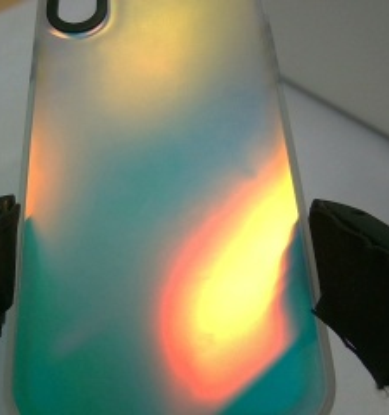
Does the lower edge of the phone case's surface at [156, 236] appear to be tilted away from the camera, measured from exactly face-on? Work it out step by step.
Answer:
Normal (right, down, forward): [0.13, -0.30, -0.95]
Result: No.
